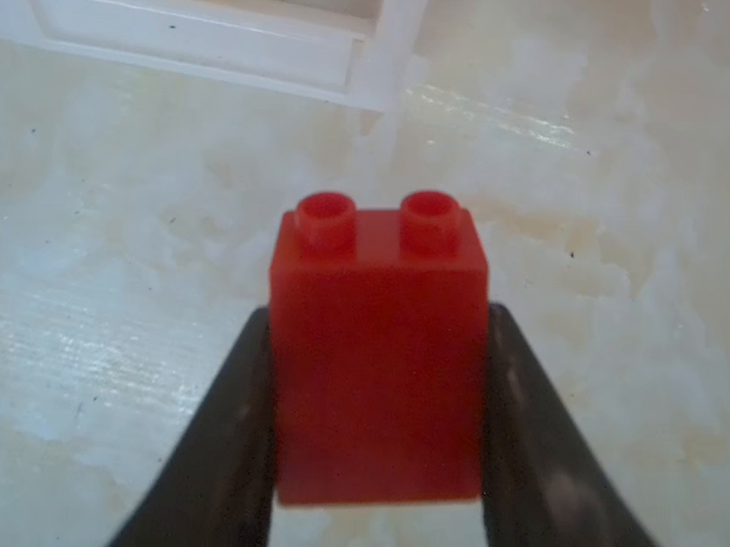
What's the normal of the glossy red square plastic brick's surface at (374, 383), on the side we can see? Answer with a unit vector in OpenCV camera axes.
(0.01, 0.52, -0.86)
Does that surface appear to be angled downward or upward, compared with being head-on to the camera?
Down.
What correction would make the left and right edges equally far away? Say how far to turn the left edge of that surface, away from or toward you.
Turn it away from me by 2 deg.
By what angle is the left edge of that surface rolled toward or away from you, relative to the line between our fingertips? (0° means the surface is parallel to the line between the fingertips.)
Toward by 1 deg.
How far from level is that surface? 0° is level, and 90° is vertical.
10 deg.
